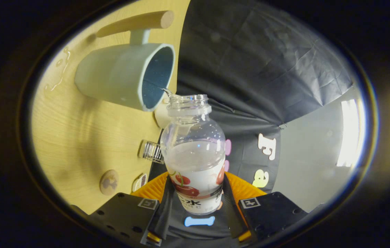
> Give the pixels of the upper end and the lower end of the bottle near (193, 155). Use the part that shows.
(186, 93) and (202, 214)
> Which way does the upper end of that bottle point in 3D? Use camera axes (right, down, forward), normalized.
x=-0.09, y=-0.99, z=-0.04
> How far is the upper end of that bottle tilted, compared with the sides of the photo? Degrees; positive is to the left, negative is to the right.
8
